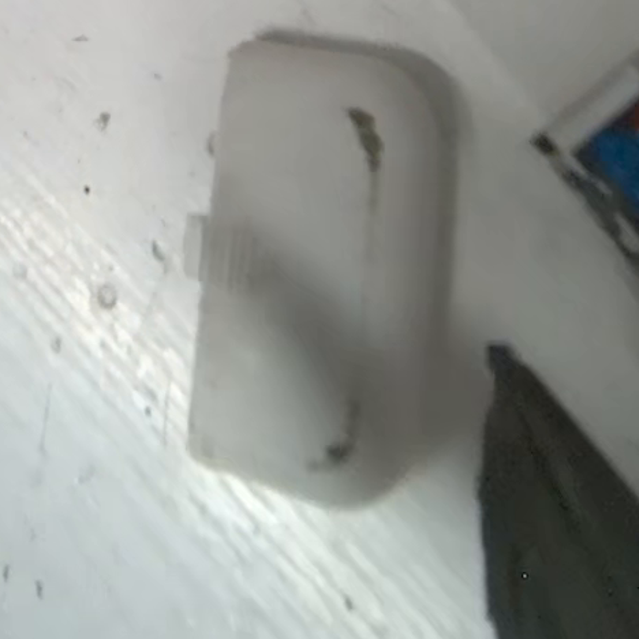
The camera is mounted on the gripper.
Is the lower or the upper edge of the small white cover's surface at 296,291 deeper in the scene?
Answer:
lower
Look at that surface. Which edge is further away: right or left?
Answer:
left
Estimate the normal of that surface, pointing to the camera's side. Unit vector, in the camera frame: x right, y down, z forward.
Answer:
(-0.26, 0.24, -0.94)
